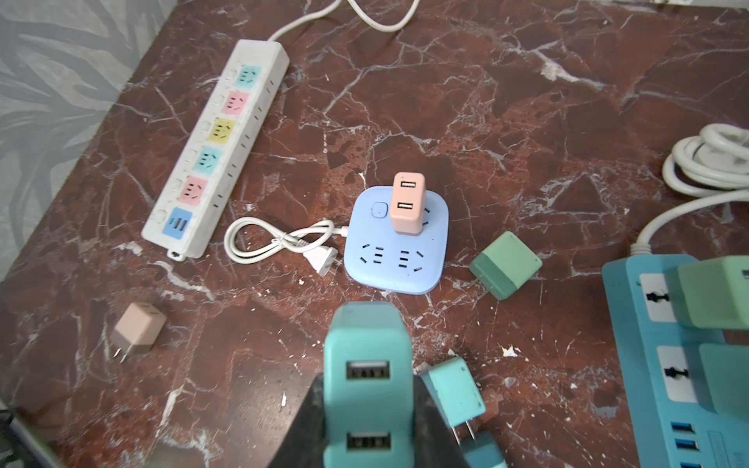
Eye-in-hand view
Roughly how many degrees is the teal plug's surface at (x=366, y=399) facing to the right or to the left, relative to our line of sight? to the right by 2°
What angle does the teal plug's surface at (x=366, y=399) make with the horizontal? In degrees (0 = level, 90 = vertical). 19°
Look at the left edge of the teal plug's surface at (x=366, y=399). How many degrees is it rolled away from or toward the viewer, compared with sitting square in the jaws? toward the viewer by 1°
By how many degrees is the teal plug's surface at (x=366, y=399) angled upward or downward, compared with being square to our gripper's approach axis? upward by 32°
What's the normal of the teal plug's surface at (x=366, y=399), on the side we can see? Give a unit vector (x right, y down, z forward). (0.06, -0.09, -0.99)
